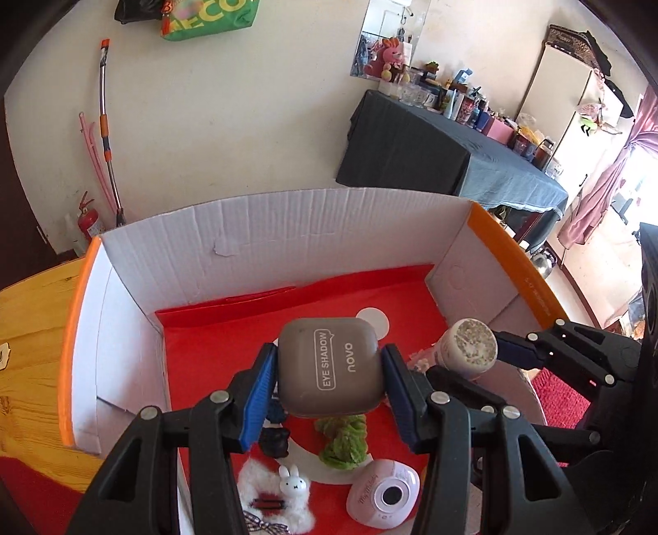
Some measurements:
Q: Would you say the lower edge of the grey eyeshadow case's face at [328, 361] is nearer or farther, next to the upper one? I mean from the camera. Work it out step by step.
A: Normal (right, down, forward): (0.06, -0.68, -0.73)
Result: nearer
